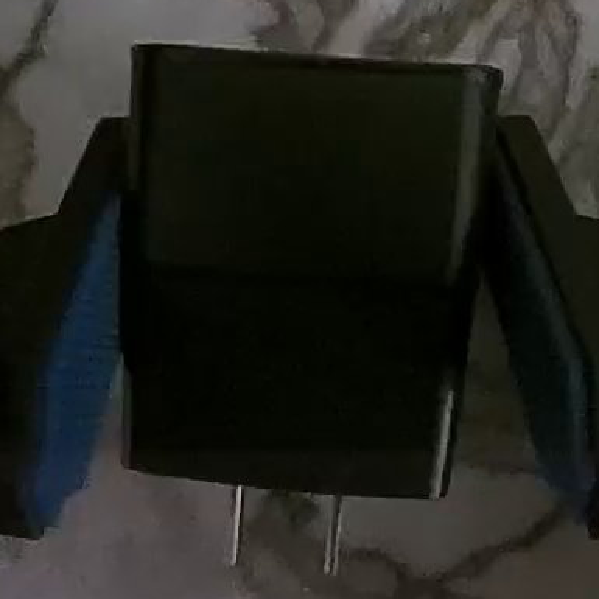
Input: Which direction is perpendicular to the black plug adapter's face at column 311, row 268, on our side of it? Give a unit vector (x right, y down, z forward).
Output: (-0.08, 0.22, -0.97)
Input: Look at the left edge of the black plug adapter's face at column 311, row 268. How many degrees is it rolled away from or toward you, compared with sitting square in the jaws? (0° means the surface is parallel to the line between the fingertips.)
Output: Away from me by 5 deg
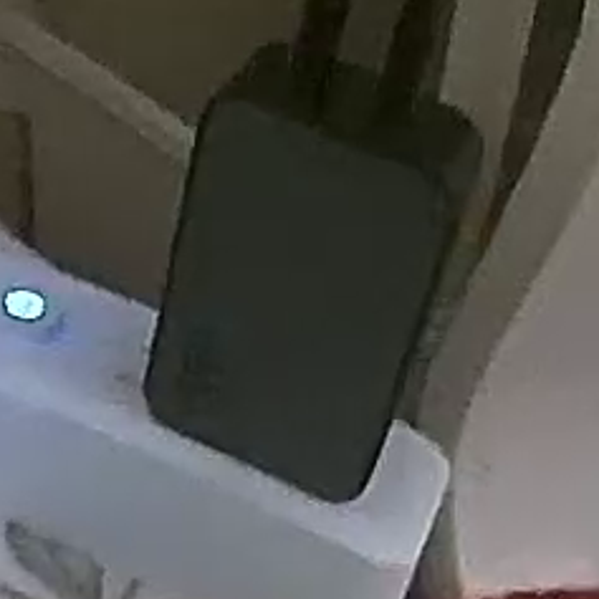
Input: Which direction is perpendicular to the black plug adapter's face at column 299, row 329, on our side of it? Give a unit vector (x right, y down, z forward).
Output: (-0.23, 0.42, -0.88)
